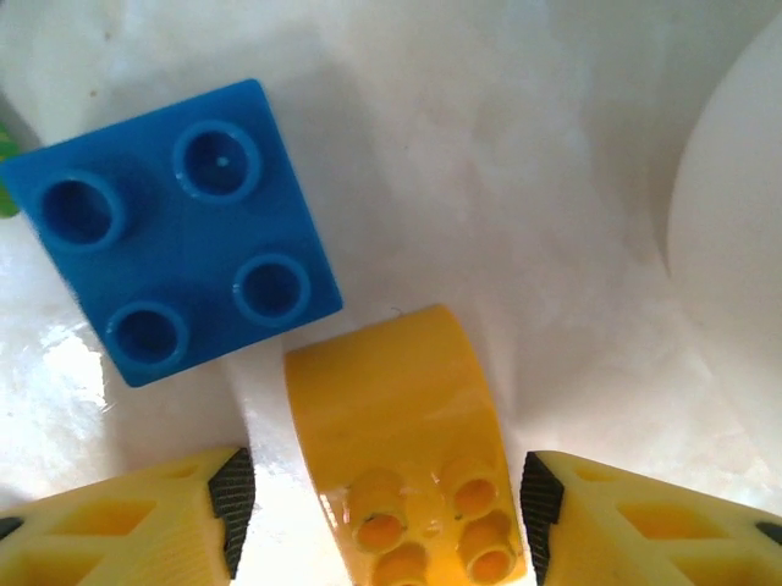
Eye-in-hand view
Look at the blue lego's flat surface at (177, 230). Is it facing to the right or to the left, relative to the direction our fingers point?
right
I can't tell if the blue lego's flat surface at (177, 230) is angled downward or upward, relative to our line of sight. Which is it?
down
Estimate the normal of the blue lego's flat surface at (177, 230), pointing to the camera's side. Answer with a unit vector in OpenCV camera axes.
x=0.27, y=0.31, z=-0.91
